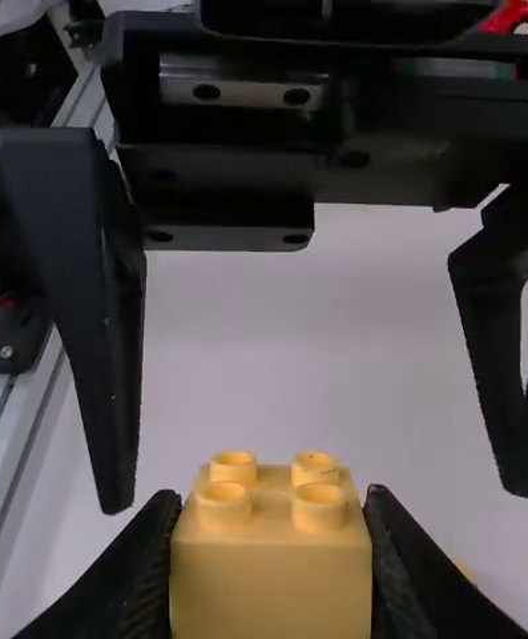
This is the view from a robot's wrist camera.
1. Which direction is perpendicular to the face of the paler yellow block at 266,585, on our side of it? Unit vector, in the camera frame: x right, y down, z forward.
[-0.04, 0.10, -0.99]
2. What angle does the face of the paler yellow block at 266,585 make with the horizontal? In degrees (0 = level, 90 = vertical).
43°
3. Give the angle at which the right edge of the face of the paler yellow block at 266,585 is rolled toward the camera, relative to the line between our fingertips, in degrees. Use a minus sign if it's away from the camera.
2
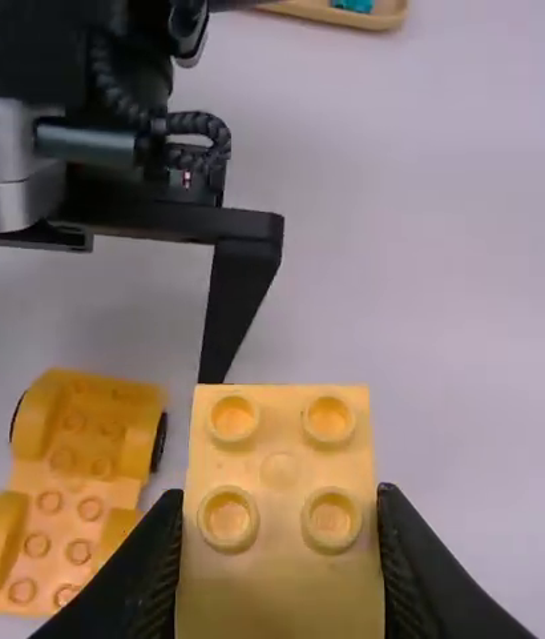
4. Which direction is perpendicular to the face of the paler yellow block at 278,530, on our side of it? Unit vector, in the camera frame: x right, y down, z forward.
[0.00, -0.39, -0.92]
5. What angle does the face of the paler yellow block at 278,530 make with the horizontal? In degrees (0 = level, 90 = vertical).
11°
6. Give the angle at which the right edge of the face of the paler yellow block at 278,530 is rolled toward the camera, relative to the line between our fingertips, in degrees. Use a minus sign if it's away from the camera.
-1
